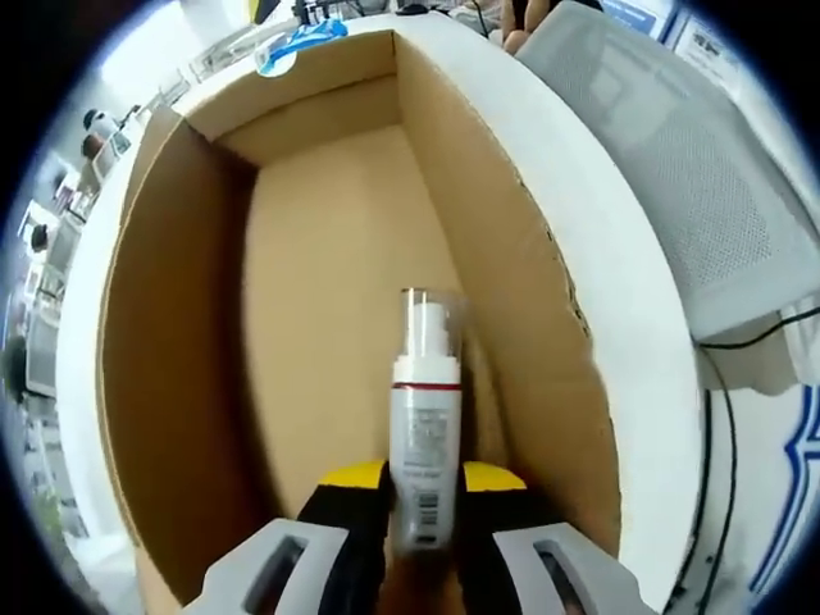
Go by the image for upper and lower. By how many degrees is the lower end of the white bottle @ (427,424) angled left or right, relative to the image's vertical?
Left by 2 degrees
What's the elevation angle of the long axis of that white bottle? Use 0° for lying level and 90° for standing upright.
4 degrees
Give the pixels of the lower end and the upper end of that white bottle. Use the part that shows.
(422,556) and (430,289)
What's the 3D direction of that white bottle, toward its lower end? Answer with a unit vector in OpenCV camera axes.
(-0.05, 0.93, -0.35)
